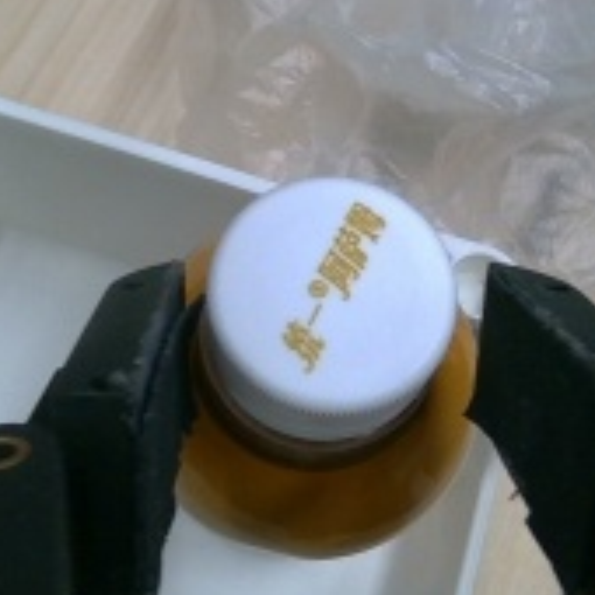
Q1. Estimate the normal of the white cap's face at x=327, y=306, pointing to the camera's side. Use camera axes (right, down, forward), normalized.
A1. x=0.10, y=-0.33, z=-0.94

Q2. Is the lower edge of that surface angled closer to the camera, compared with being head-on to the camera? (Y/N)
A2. Y

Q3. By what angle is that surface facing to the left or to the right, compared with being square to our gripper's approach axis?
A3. to the right by 5°

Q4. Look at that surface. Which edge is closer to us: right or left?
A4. the left edge

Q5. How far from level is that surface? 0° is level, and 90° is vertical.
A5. 3°

